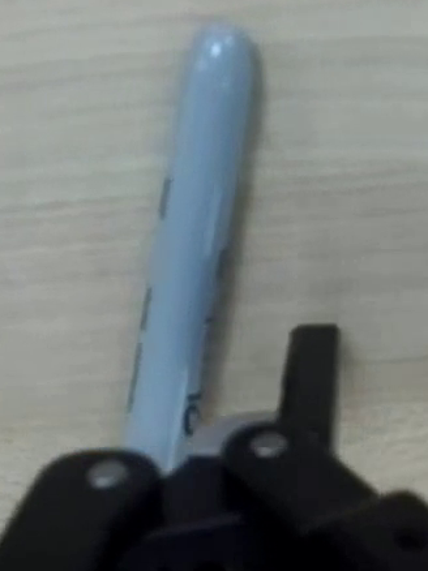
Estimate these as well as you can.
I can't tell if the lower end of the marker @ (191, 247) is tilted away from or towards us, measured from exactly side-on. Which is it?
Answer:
Away from us.
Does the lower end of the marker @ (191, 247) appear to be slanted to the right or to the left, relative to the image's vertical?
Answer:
To the left.
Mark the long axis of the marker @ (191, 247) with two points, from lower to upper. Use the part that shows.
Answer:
(153, 470) and (228, 25)
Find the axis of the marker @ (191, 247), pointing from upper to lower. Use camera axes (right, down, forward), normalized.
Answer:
[-0.16, 0.93, 0.32]
